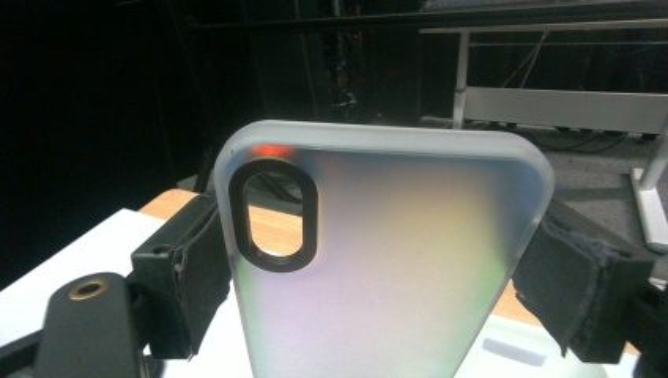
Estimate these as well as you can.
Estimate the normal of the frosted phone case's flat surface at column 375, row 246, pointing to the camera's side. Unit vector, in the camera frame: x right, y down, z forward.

(-0.02, 0.54, -0.84)

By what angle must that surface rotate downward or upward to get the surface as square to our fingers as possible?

turn it 15 degrees upward

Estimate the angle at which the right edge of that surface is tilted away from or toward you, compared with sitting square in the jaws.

1 degree toward me

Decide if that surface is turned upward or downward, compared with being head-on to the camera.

downward

